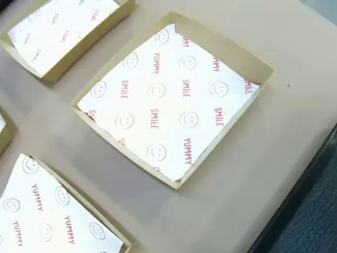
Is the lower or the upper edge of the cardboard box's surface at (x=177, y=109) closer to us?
The lower edge.
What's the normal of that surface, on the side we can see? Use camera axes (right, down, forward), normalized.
[-0.11, -0.38, -0.92]
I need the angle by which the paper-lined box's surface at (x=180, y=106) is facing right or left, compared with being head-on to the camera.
Left by 4 degrees.
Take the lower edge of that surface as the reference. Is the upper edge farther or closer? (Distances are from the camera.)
Farther.
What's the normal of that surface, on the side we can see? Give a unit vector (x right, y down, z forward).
[-0.11, -0.38, -0.92]
